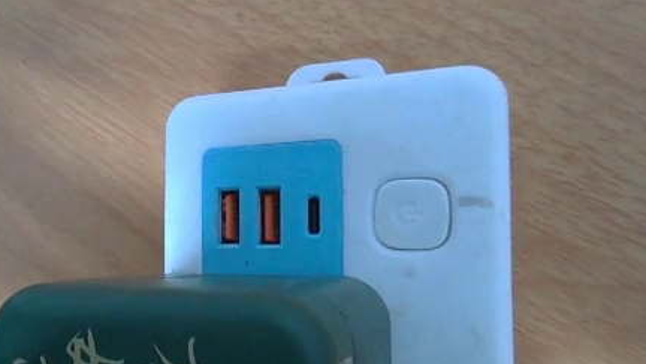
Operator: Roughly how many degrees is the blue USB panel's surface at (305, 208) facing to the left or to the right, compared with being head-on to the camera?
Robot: 15 degrees left
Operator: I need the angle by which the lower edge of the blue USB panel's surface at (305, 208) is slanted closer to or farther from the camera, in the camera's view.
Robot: 3 degrees closer
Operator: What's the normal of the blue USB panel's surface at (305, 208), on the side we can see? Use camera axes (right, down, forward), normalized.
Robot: (-0.22, -0.10, -0.97)
